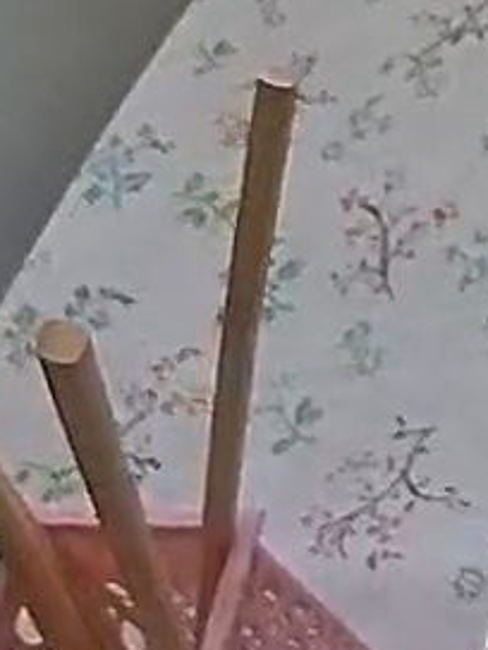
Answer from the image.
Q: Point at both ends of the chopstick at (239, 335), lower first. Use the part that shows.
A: (211, 592) and (278, 78)
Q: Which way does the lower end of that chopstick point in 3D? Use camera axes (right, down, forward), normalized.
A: x=-0.12, y=0.81, z=0.58
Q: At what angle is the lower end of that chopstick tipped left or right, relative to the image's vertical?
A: 7° left
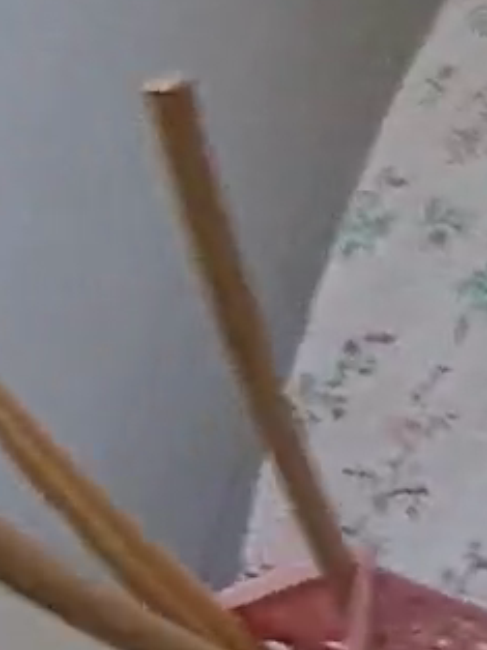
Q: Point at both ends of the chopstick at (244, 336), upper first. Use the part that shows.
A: (165, 74) and (348, 590)
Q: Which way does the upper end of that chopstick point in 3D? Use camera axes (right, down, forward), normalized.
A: x=-0.33, y=-0.80, z=-0.50
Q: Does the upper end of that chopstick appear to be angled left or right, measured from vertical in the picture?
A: left
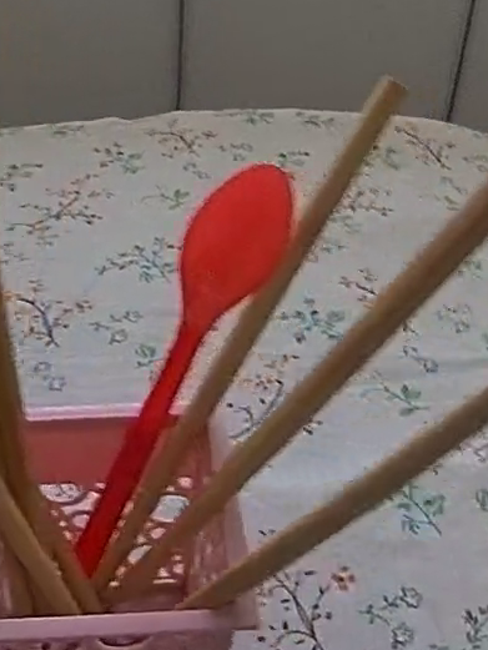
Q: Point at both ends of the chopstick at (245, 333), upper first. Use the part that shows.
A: (398, 83) and (92, 586)
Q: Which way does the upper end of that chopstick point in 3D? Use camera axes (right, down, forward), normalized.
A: x=0.51, y=-0.85, z=-0.11
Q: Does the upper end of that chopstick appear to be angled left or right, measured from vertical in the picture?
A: right
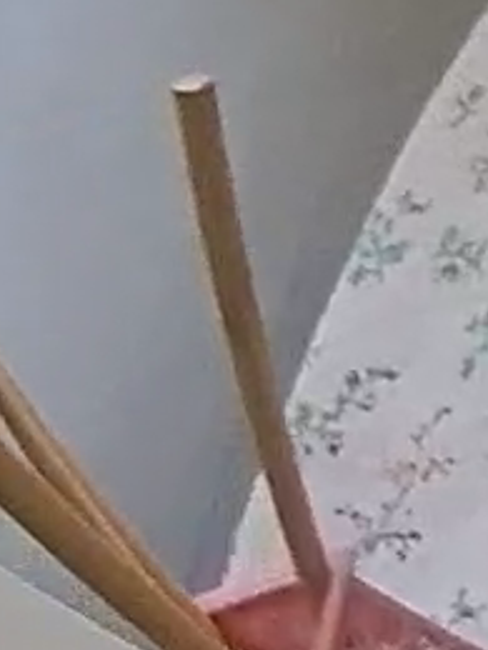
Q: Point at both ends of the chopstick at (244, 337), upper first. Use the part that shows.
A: (191, 77) and (319, 591)
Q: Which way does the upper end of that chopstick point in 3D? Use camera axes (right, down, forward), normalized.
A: x=-0.24, y=-0.84, z=-0.49
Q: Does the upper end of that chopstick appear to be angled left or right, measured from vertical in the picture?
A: left
